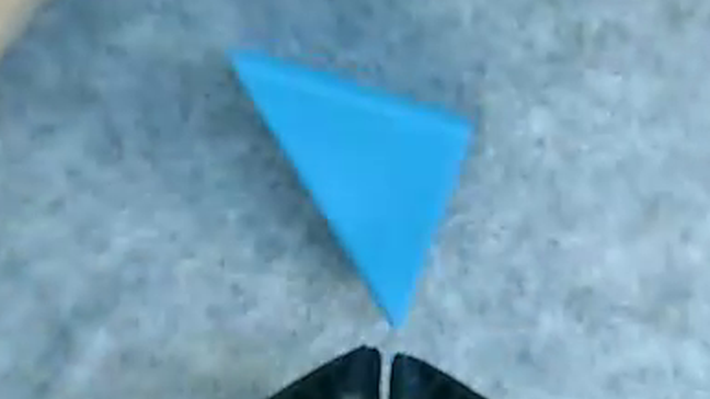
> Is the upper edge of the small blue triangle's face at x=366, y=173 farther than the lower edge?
No
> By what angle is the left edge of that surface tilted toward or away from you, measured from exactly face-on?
0°
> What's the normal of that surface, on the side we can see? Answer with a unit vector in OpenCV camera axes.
(-0.01, 0.31, -0.95)
